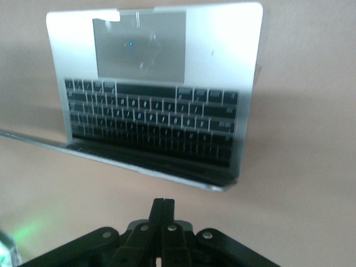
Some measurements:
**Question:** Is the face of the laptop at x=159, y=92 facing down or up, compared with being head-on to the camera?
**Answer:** Down

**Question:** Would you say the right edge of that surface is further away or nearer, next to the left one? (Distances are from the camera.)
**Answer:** Nearer

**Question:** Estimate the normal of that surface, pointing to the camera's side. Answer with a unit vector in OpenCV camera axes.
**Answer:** [-0.35, 0.32, -0.88]

